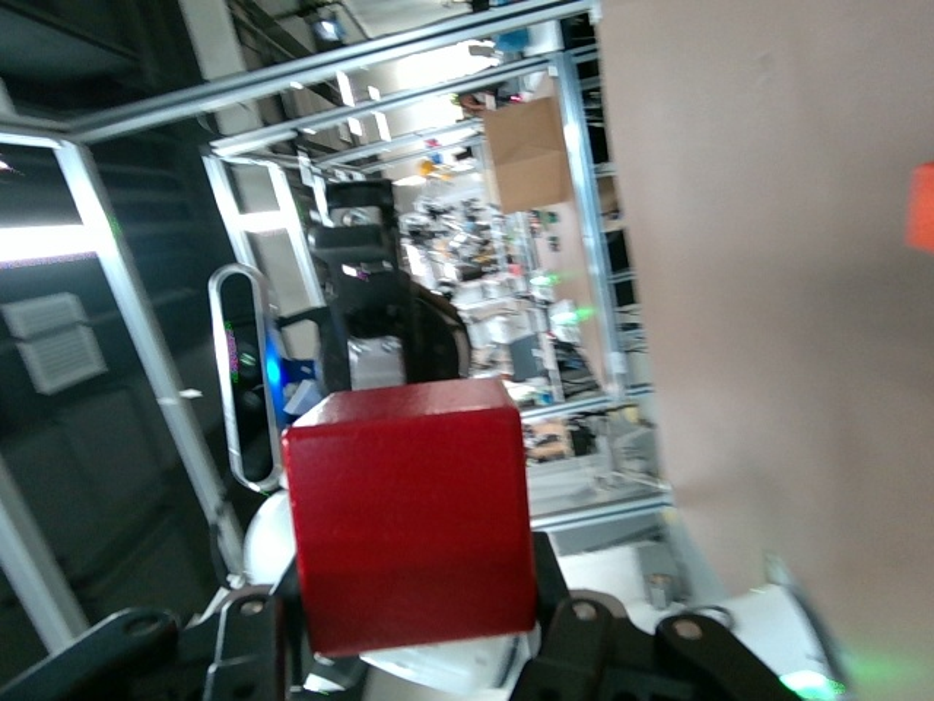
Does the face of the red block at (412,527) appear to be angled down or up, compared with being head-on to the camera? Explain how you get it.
Normal (right, down, forward): (-0.03, 0.09, -1.00)
Result: down
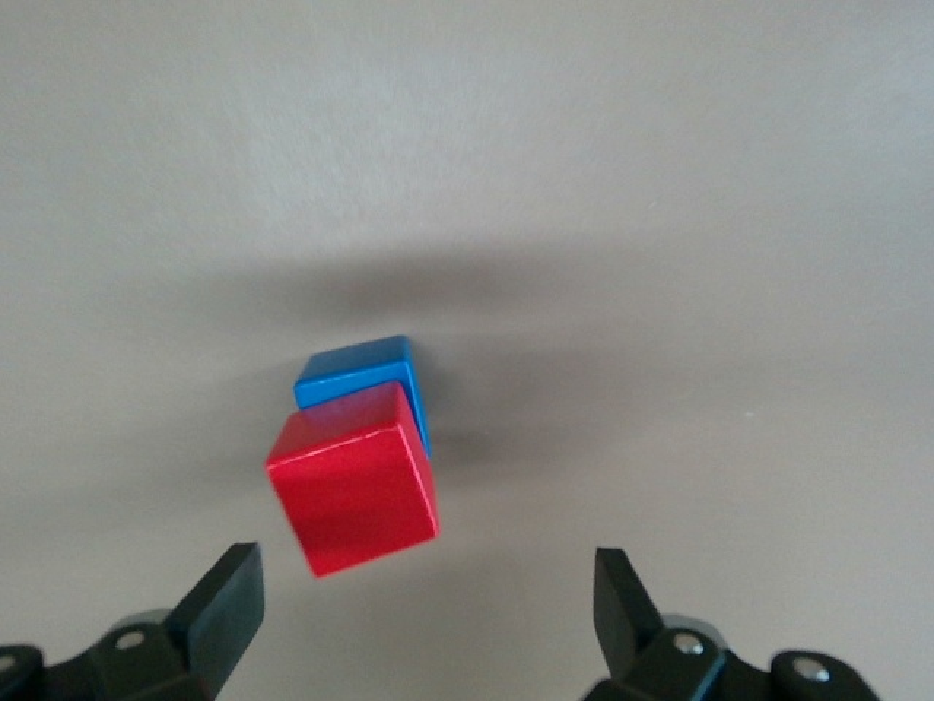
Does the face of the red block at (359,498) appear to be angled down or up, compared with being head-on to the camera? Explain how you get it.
Normal (right, down, forward): (0.11, 0.25, -0.96)
Result: down
